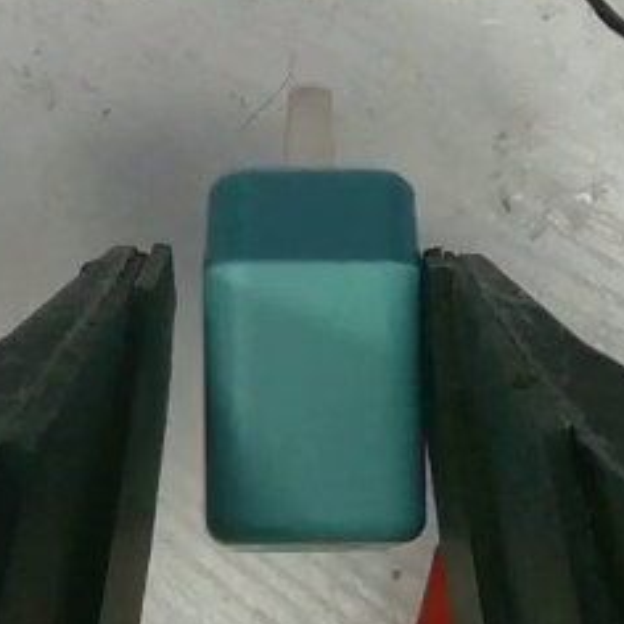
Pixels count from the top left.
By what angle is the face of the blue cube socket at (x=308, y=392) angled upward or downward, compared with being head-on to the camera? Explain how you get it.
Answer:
Normal (right, down, forward): (0.14, -0.19, -0.97)
Result: 7° upward
